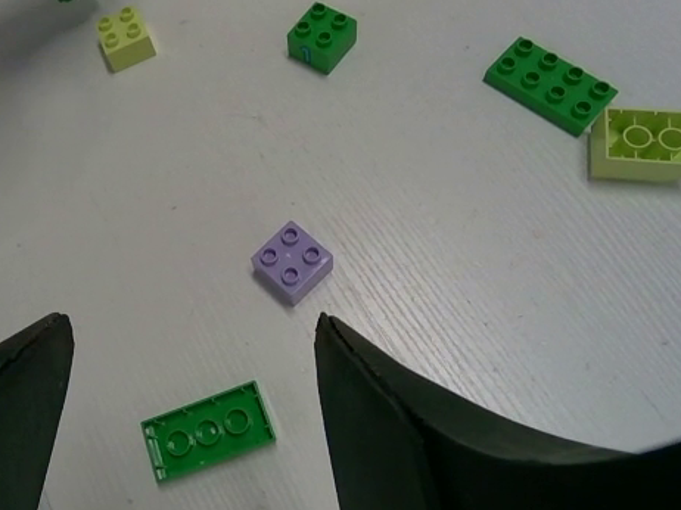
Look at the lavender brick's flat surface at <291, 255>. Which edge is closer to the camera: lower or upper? The lower edge
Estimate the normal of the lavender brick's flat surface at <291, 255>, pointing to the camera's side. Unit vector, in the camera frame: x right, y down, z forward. x=-0.03, y=-0.36, z=-0.93
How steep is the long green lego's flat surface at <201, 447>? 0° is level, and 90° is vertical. 3 deg
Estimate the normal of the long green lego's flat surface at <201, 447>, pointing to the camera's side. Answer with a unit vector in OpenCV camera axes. x=0.02, y=-0.32, z=-0.95
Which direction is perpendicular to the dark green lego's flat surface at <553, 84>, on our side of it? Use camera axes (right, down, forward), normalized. x=-0.02, y=-0.35, z=-0.94
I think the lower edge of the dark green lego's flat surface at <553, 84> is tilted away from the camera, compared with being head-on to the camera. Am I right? No
